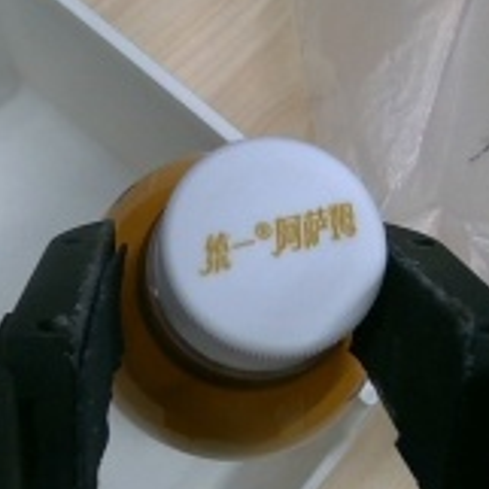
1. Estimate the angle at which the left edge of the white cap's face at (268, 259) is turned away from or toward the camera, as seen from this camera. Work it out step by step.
Normal (right, down, forward): (0.22, -0.19, -0.96)
Result: Toward the camera by 15°.
